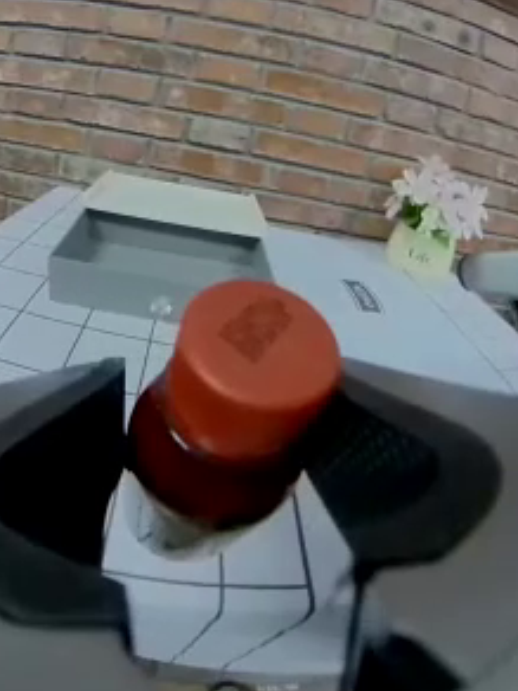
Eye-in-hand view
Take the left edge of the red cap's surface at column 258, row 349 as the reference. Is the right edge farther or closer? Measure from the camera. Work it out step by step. Normal (right, down, forward): [0.30, -0.49, -0.82]
Result: farther
